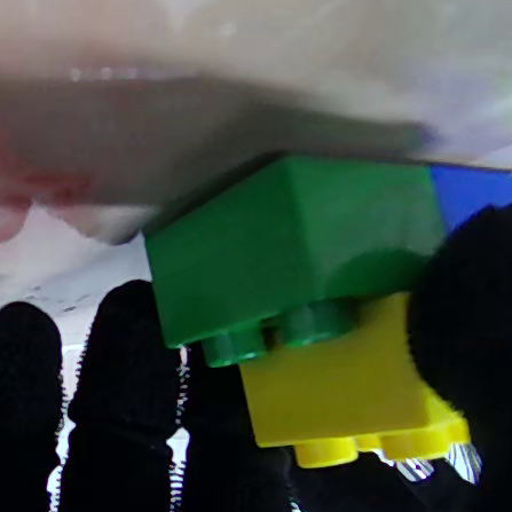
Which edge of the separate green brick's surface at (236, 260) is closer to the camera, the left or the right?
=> The right edge
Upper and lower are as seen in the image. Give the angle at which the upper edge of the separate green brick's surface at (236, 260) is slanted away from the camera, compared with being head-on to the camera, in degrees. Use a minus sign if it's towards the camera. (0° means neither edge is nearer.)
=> 4
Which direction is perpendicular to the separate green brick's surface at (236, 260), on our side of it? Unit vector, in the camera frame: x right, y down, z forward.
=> (-0.60, -0.06, -0.80)
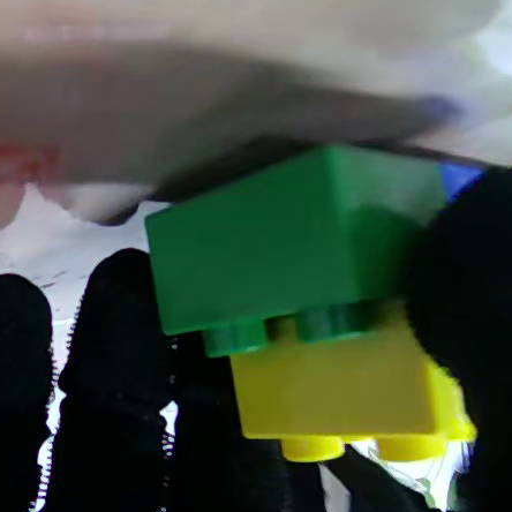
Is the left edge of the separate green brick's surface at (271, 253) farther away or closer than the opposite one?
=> Farther away
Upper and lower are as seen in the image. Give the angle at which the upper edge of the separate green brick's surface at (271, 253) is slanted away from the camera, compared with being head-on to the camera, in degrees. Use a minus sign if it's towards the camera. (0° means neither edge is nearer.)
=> 4
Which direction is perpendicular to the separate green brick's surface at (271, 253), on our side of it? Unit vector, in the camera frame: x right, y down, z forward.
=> (-0.48, -0.05, -0.88)
